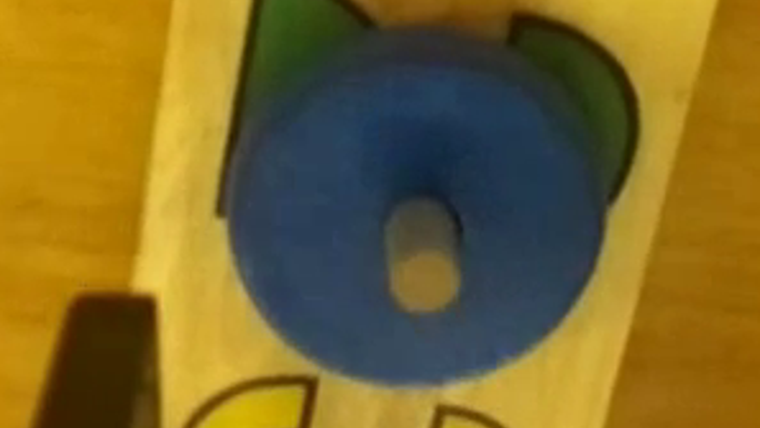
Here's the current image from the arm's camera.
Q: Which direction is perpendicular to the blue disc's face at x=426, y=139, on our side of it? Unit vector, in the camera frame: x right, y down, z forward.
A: [0.05, 0.39, -0.92]
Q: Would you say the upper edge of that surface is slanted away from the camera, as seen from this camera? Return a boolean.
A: false
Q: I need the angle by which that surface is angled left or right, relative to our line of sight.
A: 5° right
